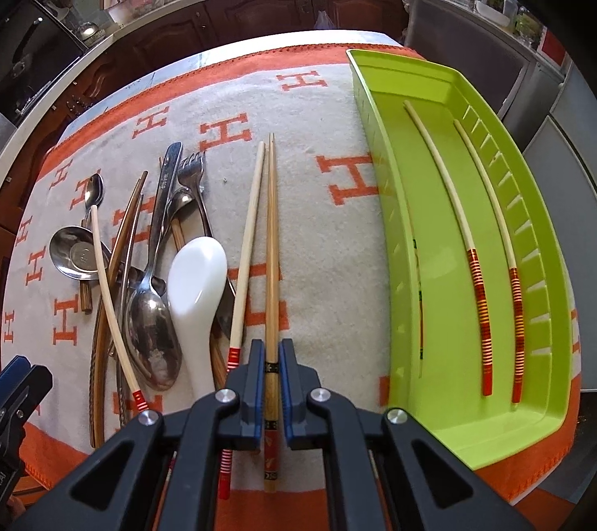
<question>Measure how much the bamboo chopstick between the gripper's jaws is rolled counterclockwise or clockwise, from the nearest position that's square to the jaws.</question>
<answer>0 degrees</answer>
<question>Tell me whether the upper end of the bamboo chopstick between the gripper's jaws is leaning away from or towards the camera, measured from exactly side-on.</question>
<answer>Away from the camera</answer>
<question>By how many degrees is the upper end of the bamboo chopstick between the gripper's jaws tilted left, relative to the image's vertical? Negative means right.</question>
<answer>0</answer>
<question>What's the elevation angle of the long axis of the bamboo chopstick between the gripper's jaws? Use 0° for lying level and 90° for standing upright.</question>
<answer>4 degrees</answer>
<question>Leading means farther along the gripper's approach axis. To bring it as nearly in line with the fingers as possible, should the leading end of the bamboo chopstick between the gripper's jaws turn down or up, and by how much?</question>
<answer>Turn it down by 55 degrees</answer>
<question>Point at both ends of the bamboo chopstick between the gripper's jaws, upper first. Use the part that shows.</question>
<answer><272, 133> and <271, 490></answer>
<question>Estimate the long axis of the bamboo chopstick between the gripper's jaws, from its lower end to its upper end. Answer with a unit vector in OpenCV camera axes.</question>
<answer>x=-0.04, y=-0.92, z=0.39</answer>
